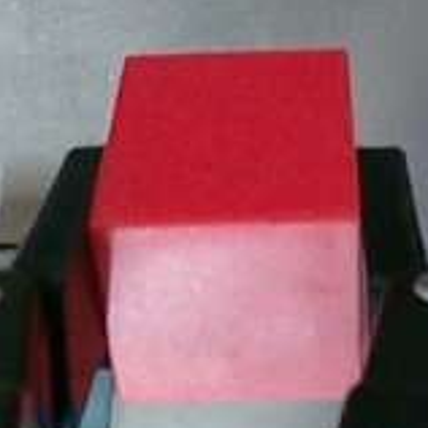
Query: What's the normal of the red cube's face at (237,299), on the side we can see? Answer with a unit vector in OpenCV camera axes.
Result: (-0.08, 0.67, -0.74)
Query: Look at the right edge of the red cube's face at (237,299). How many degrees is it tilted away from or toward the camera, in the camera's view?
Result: toward the camera by 5°
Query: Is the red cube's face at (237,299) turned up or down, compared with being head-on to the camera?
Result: down
